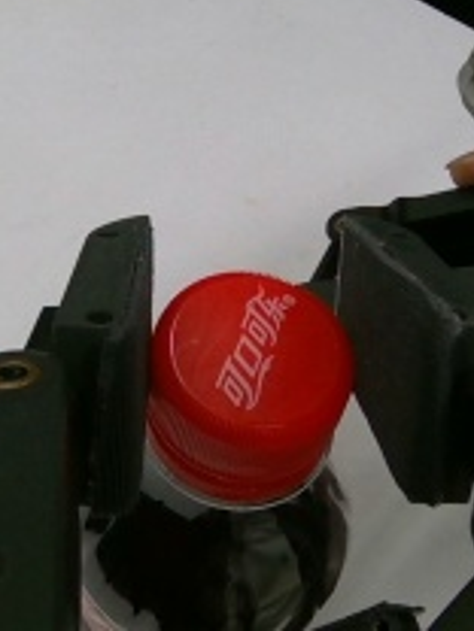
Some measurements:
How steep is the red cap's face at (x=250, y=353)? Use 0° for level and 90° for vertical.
4 degrees
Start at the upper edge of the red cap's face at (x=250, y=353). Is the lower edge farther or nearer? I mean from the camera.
nearer
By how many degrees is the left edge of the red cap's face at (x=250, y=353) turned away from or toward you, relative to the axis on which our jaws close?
7 degrees toward
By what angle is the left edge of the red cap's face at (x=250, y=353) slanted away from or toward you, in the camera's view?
13 degrees toward
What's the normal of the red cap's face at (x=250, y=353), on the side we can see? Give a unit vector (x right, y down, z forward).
[0.18, -0.56, -0.81]
